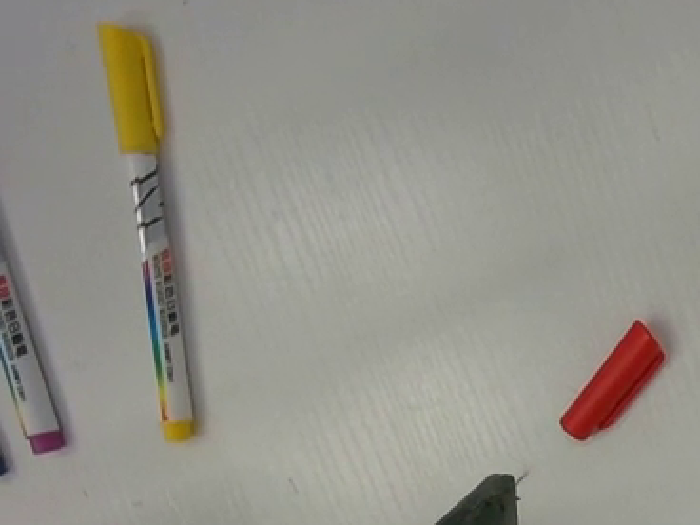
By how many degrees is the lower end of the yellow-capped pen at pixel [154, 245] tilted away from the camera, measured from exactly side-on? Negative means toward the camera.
-6

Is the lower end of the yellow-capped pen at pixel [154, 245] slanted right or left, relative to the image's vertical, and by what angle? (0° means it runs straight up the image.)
8 degrees right

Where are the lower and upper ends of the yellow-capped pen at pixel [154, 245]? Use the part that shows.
[182, 440] and [122, 26]

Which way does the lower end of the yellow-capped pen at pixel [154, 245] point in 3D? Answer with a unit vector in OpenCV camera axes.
(0.07, 0.99, -0.07)

